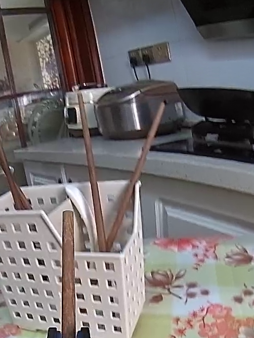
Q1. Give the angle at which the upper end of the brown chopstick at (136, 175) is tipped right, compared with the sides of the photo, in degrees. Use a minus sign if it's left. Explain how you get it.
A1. Ends: upper (163, 101); lower (106, 249)
Result: 21

